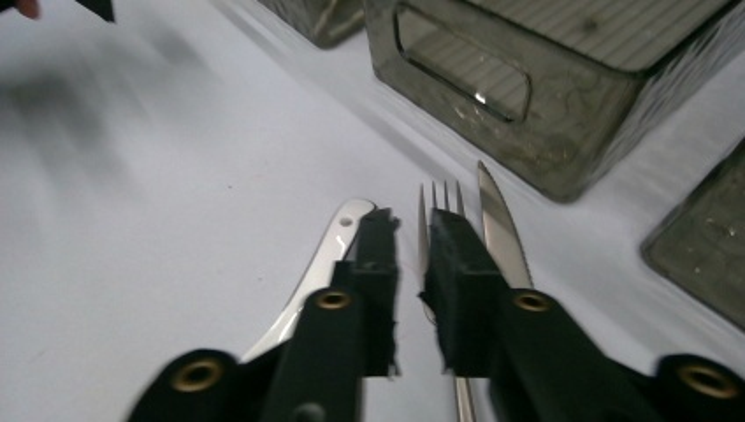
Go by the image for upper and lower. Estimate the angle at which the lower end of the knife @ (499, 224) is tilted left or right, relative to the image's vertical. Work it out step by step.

Ends: lower (520, 290); upper (479, 162)
Result: 18° right.

